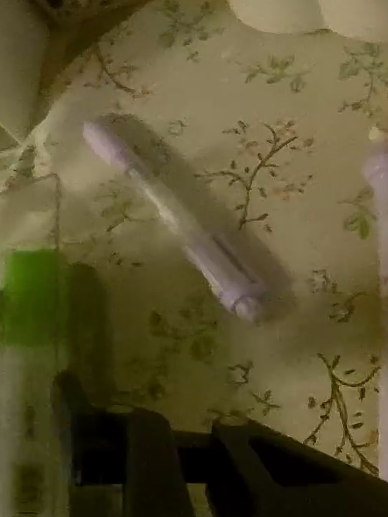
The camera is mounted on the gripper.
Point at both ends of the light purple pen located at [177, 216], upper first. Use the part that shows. [87, 120] and [262, 317]
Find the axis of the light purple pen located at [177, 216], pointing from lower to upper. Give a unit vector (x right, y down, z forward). x=-0.56, y=-0.66, z=0.51
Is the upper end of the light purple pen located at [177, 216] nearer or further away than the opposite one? further away
